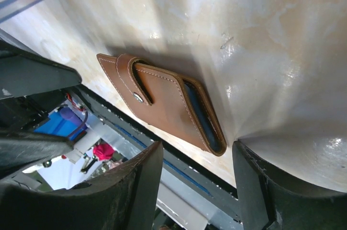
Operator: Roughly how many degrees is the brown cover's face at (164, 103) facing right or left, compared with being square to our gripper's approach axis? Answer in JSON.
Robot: {"direction": "left", "degrees": 36}
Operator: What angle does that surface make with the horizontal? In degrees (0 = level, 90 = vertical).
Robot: 2 degrees
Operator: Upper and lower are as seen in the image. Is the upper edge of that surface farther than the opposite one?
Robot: no
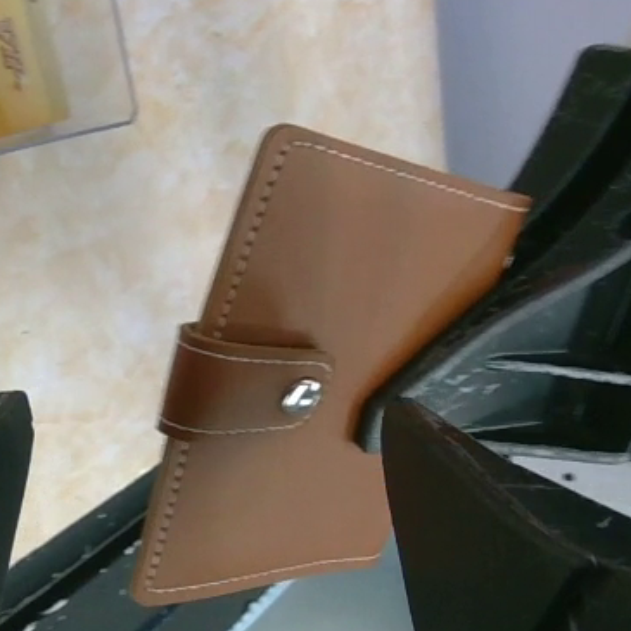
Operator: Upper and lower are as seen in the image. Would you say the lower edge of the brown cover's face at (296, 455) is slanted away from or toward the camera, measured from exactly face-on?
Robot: away
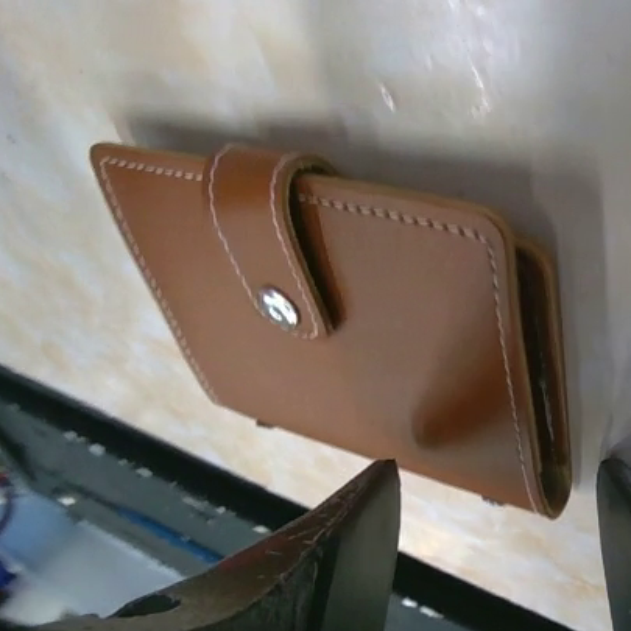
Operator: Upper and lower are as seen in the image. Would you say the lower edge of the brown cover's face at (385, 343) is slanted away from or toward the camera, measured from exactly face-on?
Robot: away
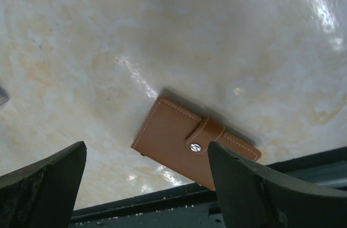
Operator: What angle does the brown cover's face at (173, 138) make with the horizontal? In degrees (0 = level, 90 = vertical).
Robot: 4 degrees
